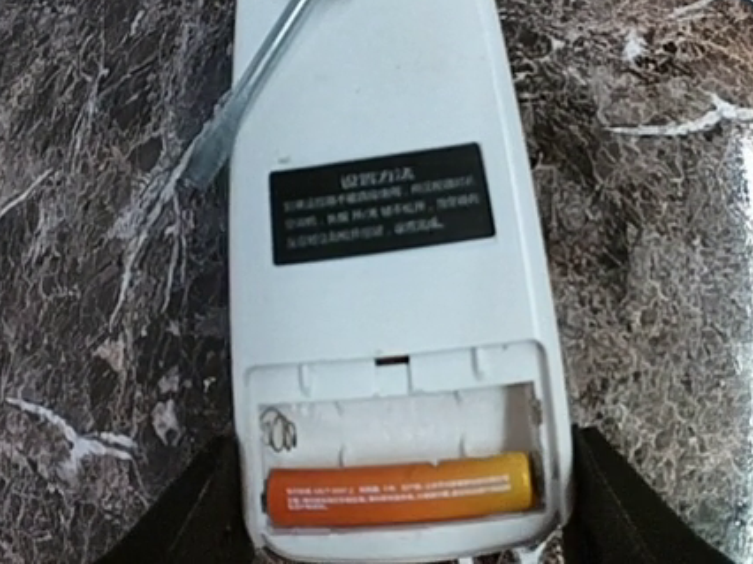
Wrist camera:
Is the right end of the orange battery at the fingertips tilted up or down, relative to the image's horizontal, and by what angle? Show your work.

Ends: right [532, 478]; left [266, 502]
Result: Up by 5 degrees

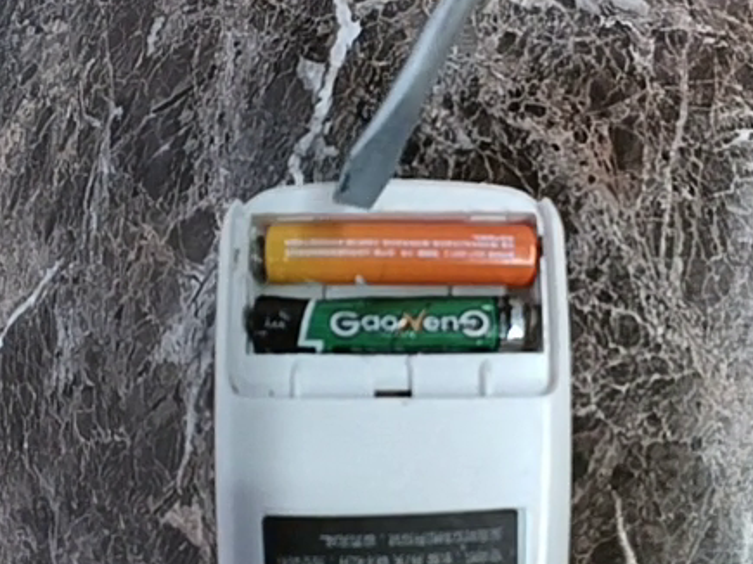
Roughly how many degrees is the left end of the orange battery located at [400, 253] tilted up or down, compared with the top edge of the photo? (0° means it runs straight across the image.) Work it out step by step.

Ends: left [262, 252]; right [537, 256]
Result: Up by 1 degree

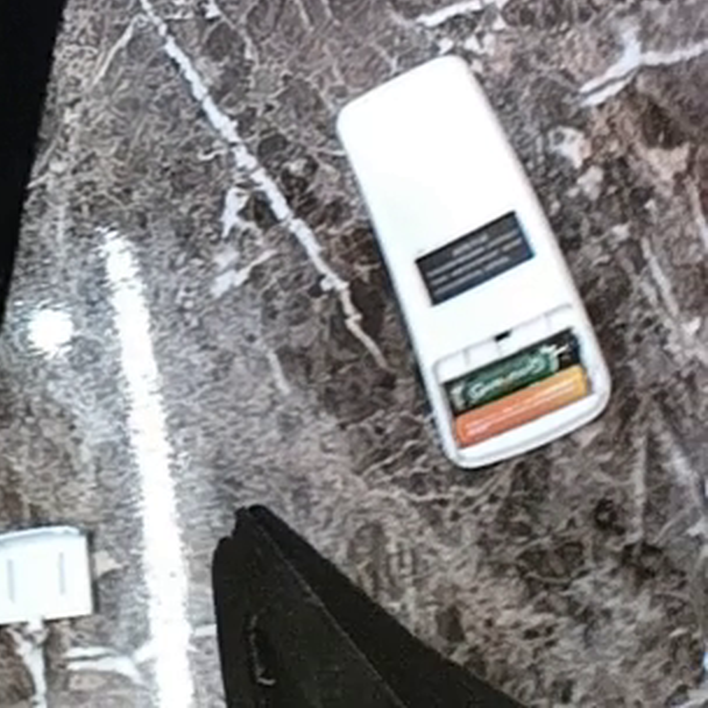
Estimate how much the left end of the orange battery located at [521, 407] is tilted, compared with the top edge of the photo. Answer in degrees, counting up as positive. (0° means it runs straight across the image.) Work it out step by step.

Ends: left [456, 434]; right [587, 378]
Result: -23

